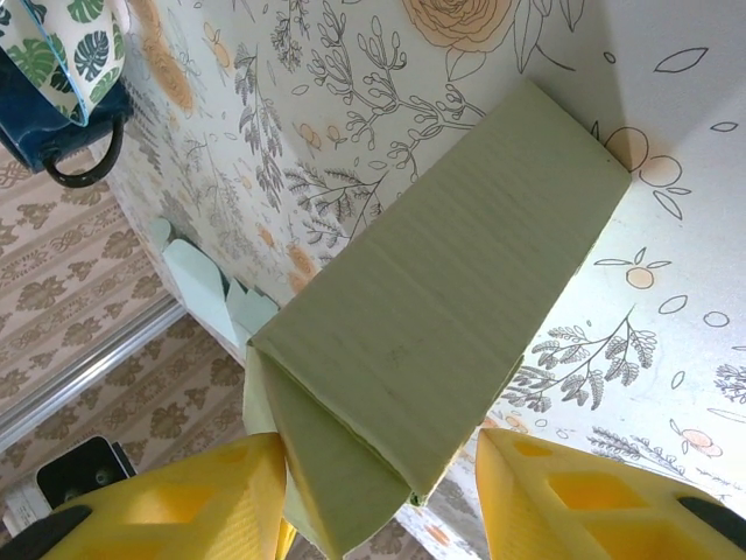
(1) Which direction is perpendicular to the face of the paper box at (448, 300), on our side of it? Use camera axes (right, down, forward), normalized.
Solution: (0.18, -0.32, -0.93)
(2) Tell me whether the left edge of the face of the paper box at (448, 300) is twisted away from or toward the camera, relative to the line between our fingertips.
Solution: Toward.
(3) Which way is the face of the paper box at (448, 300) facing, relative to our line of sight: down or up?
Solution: Up.
